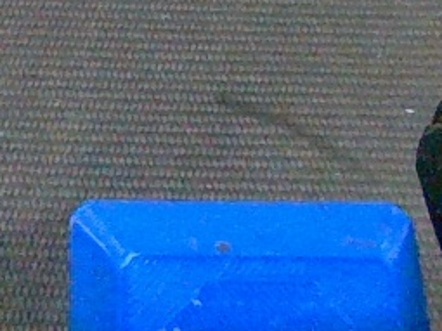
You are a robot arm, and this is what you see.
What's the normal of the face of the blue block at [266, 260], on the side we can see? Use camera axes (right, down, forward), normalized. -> (0.15, -0.78, -0.60)
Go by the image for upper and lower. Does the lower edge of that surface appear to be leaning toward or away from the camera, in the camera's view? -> toward the camera
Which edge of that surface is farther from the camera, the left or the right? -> the right edge
